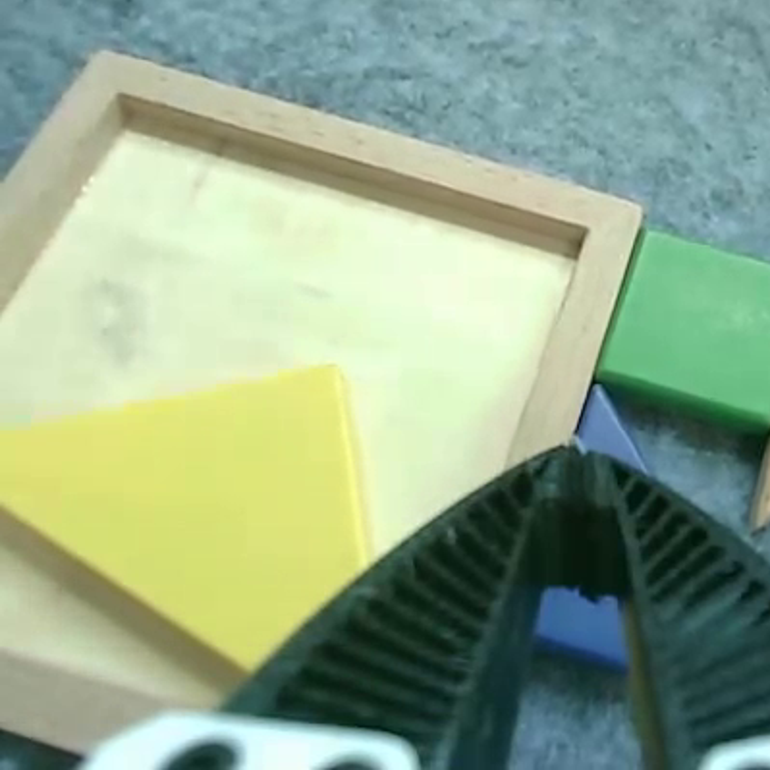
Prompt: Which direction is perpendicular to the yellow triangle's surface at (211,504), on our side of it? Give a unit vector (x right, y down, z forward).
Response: [-0.13, -0.39, -0.91]

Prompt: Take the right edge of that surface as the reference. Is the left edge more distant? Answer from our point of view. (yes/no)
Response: yes

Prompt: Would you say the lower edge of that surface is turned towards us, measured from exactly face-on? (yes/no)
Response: yes

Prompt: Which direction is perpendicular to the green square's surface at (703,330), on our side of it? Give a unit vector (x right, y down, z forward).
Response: [-0.20, -0.38, -0.91]

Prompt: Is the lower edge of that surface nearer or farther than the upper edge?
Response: nearer

